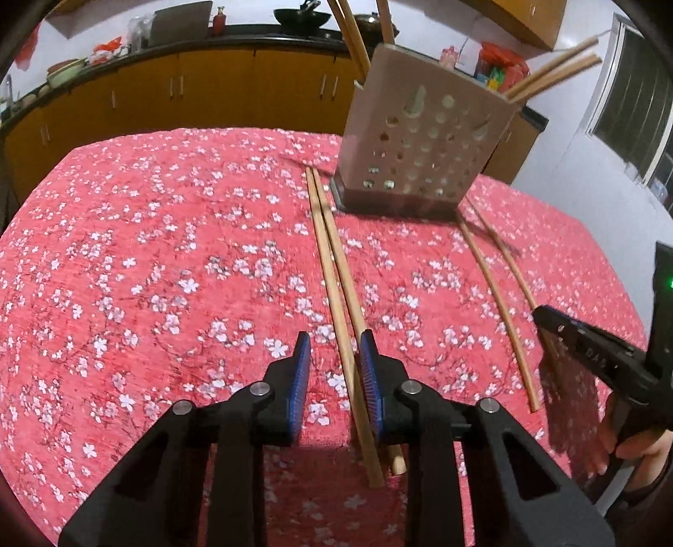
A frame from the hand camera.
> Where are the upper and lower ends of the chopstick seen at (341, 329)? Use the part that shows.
(307, 167) and (376, 488)
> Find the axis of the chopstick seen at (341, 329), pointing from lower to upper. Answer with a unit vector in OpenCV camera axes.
[-0.18, -0.80, 0.58]
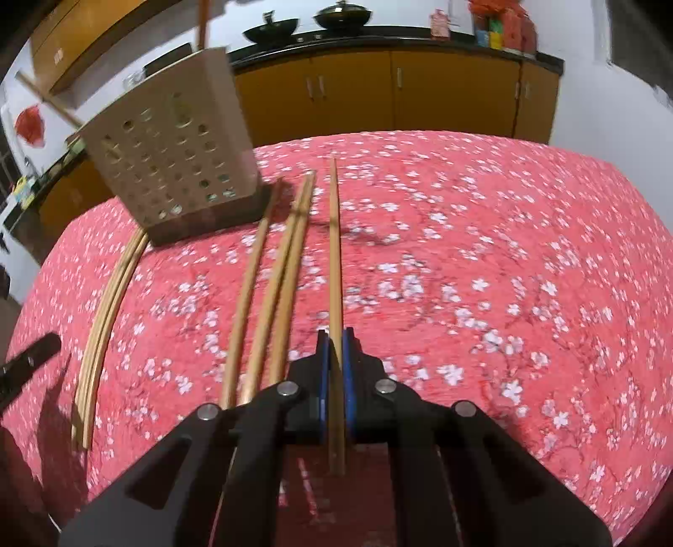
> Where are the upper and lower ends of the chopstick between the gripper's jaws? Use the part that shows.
(333, 156) and (338, 475)
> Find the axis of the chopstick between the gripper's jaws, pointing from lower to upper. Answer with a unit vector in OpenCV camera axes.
[-0.01, -0.76, 0.65]
